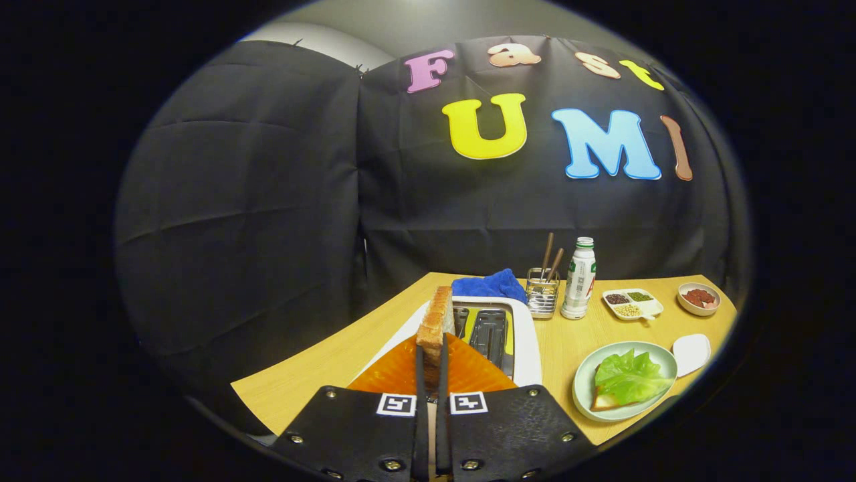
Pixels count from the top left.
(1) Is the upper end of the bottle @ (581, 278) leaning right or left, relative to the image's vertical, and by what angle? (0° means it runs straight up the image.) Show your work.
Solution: Ends: upper (586, 237); lower (571, 319)
Result: right by 11°
